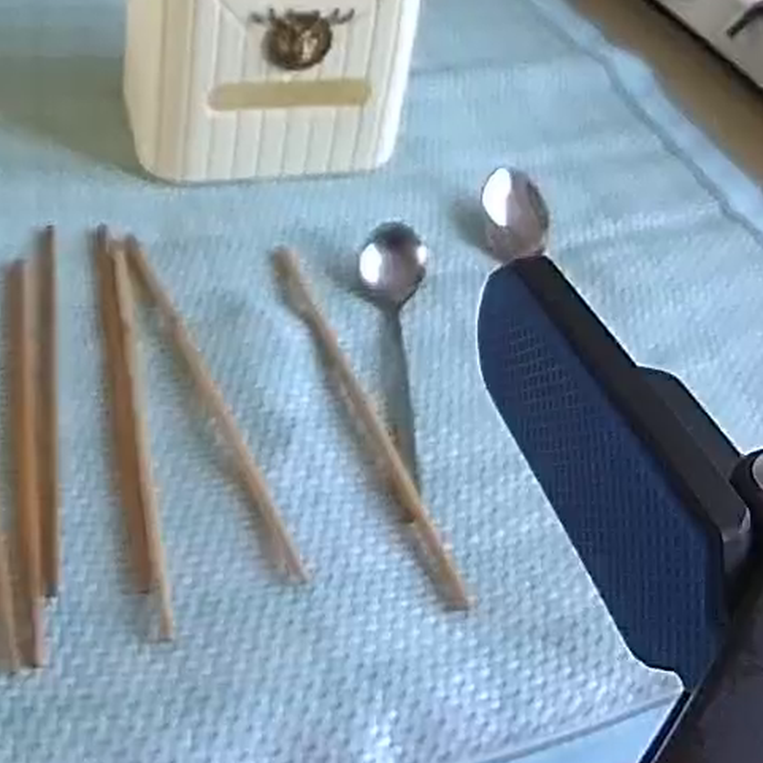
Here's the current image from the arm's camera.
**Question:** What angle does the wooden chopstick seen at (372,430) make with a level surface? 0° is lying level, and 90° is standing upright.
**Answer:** 1°.

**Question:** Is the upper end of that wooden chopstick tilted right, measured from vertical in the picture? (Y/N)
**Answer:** N

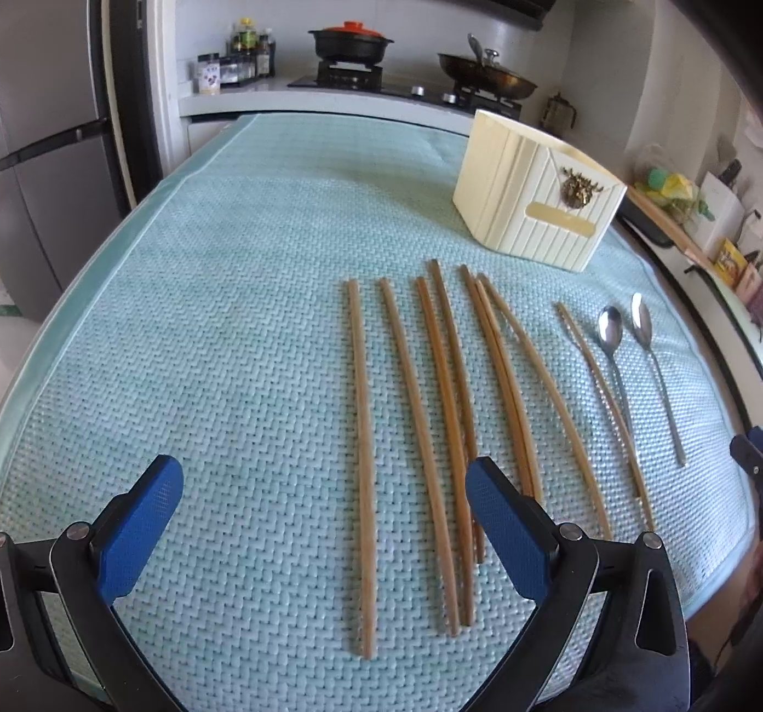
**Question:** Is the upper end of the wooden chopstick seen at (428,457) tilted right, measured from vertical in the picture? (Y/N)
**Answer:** N

